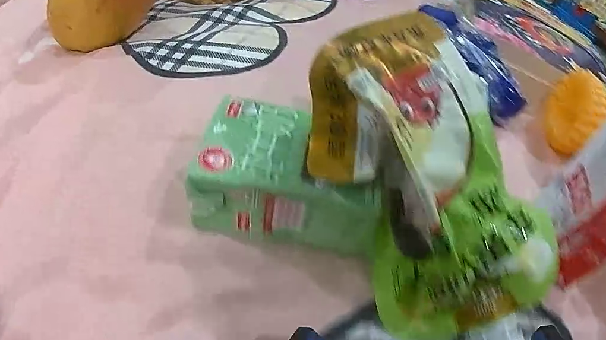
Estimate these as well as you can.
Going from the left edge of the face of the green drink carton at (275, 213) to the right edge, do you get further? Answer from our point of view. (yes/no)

no

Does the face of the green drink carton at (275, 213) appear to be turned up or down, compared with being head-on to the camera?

down

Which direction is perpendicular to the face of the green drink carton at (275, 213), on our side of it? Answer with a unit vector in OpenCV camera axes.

[-0.11, 0.62, -0.77]

